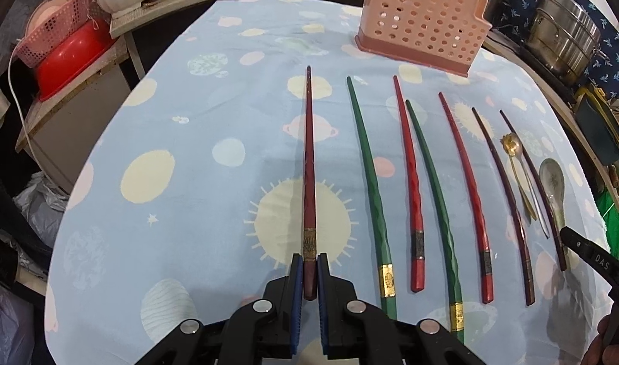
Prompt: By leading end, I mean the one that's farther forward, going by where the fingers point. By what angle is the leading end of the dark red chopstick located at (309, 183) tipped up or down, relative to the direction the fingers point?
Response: 44° up

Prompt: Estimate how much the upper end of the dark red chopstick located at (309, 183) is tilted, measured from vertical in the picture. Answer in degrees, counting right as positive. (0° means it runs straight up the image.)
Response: 0

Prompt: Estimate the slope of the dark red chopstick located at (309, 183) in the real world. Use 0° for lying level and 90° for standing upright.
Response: 2°

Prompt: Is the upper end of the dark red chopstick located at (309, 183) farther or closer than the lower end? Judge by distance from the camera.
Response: farther

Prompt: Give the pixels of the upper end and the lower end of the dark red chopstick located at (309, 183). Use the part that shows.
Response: (308, 66) and (309, 300)

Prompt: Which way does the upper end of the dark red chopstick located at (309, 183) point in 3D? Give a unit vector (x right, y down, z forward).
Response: [0.00, -0.82, 0.57]

